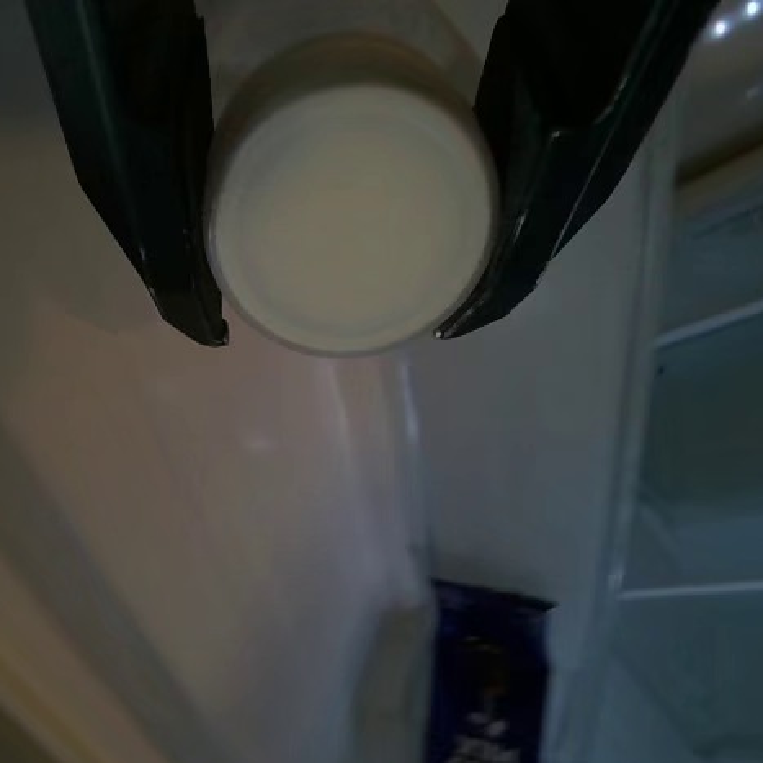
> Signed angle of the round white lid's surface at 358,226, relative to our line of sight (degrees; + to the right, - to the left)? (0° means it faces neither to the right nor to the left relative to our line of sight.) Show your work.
Normal (right, down, forward): [0.18, 0.57, -0.80]
Result: 10
